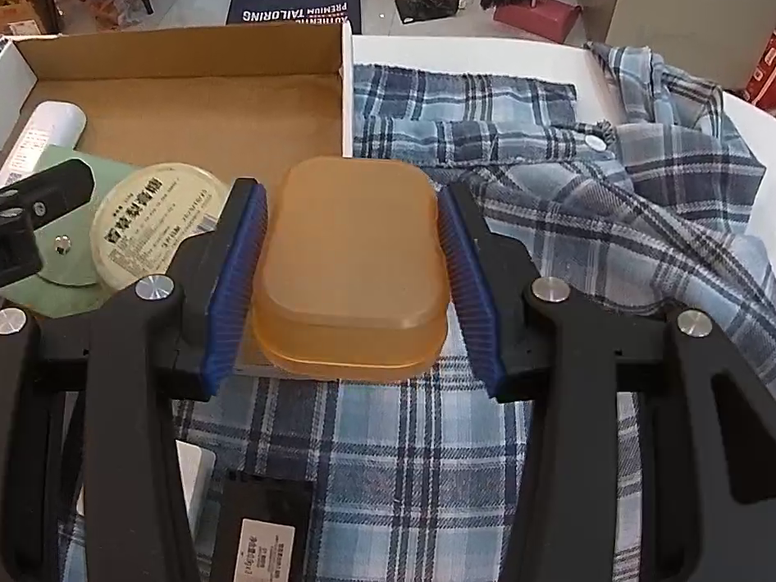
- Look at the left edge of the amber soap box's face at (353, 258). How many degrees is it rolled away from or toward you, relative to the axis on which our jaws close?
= 1° away
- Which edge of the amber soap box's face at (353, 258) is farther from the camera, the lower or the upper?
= upper
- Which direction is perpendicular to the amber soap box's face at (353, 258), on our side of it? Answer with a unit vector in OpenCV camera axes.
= [0.04, -0.56, -0.83]
